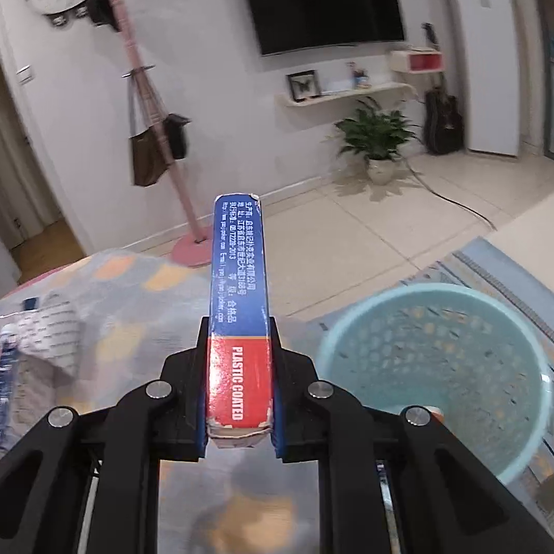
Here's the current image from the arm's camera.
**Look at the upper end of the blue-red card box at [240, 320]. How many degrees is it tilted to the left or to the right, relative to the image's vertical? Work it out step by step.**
Ends: upper [238, 193]; lower [243, 447]
Result: Left by 1 deg.

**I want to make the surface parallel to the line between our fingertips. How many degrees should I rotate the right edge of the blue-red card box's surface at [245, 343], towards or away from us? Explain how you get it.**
Normal (right, down, forward): [0.05, -0.55, -0.83]
Line between the fingertips: [0.99, 0.00, 0.12]
Result: Turn it away from us by 3 deg.

